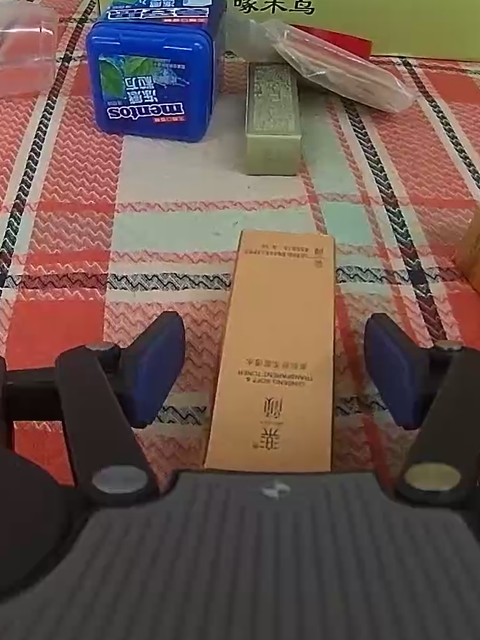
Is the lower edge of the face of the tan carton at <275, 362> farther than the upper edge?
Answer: no
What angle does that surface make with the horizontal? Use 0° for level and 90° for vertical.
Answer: 3 degrees
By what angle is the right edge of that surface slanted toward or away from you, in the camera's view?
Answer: away by 3 degrees
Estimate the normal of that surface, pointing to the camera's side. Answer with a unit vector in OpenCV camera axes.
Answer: [-0.01, -0.54, -0.84]
